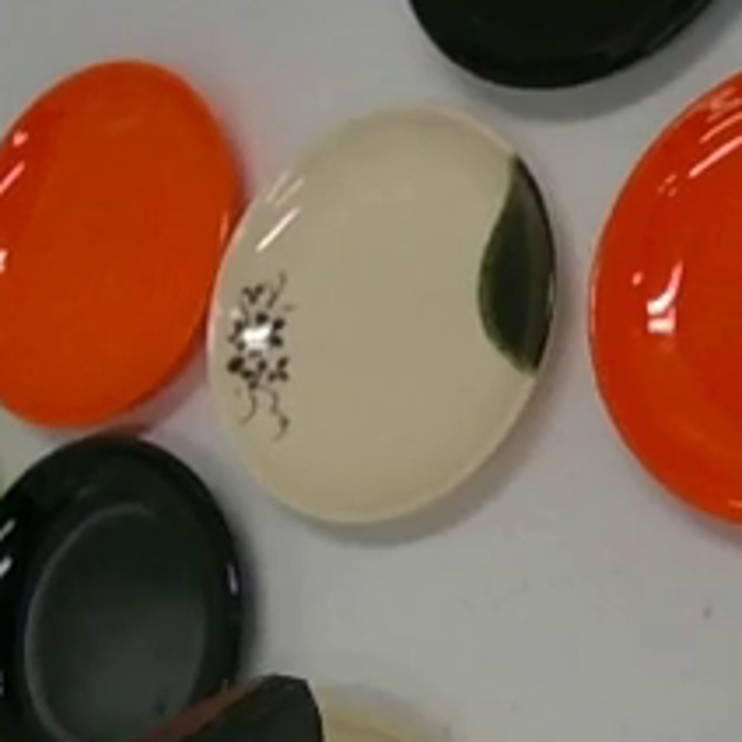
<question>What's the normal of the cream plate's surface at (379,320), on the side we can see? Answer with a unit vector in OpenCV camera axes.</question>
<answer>(-0.62, -0.22, -0.75)</answer>
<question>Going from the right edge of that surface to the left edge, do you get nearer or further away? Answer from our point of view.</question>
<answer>further away</answer>
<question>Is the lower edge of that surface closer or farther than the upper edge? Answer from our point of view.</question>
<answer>closer</answer>
